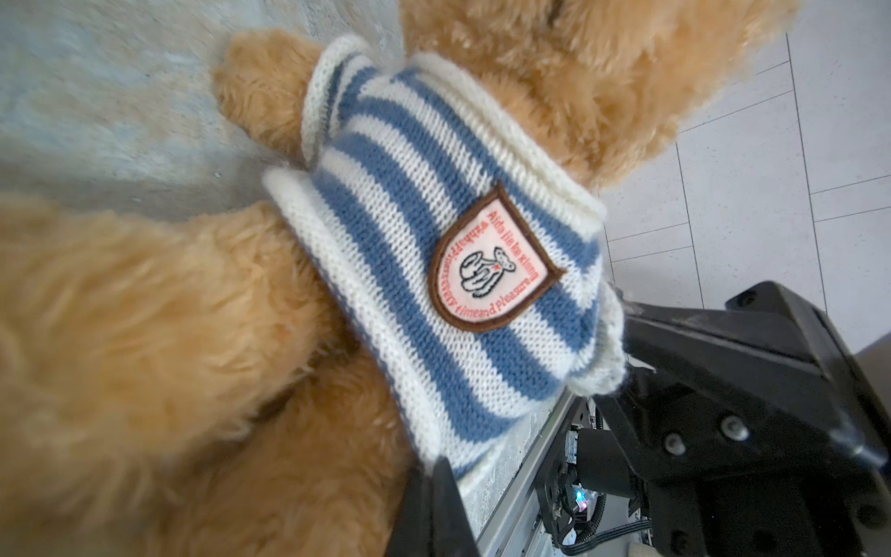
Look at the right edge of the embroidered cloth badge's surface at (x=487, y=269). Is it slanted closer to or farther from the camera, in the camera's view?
farther

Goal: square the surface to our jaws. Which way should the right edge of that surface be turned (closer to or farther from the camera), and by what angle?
turn it 6° closer to the camera

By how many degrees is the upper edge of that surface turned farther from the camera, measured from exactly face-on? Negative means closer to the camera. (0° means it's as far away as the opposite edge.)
5

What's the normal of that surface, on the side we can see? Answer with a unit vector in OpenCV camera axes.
x=0.17, y=-0.05, z=-0.98

